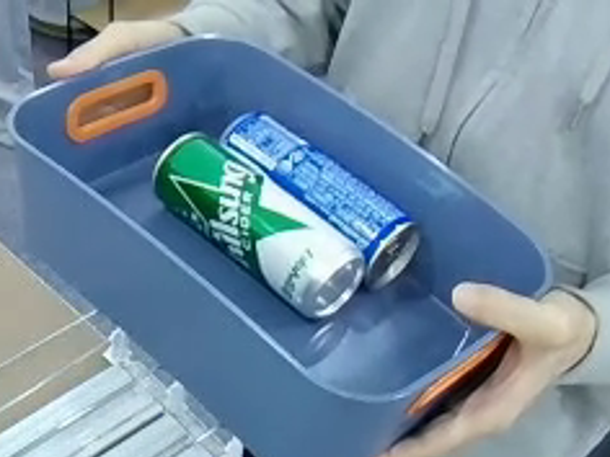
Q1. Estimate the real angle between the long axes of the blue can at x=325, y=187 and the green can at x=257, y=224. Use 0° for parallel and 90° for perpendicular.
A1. 2°

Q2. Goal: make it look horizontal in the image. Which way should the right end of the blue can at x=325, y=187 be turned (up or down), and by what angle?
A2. turn it up by 36°

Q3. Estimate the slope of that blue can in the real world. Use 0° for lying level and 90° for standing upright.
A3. 4°

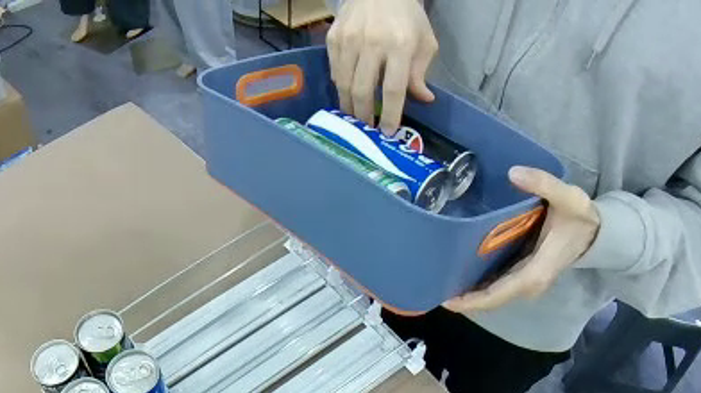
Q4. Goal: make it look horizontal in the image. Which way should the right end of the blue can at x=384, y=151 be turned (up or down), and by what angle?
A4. turn it up by 30°

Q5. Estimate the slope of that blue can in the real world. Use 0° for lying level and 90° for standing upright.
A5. 3°

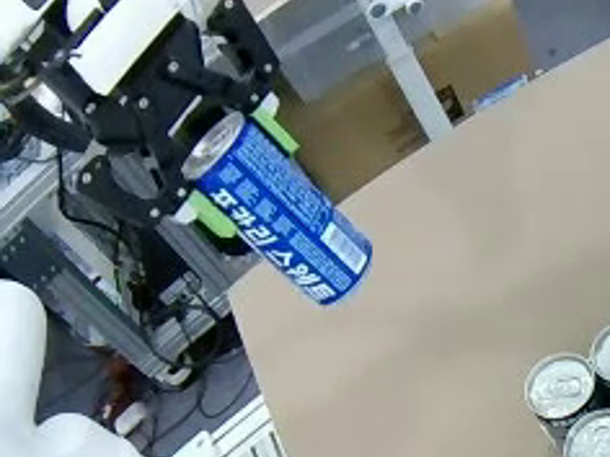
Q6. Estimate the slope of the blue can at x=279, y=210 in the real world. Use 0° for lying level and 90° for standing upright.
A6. 75°

